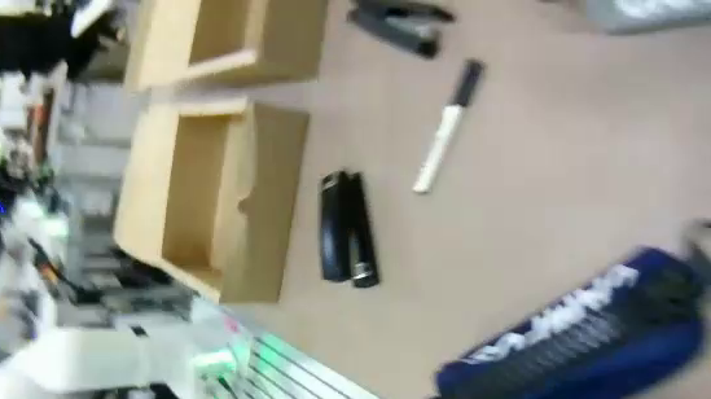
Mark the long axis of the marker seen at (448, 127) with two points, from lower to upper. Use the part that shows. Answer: (417, 193) and (477, 60)
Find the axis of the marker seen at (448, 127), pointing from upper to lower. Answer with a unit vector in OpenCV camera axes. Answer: (-0.39, 0.90, 0.22)
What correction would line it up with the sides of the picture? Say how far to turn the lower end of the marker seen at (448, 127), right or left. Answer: Turn it right by 24 deg
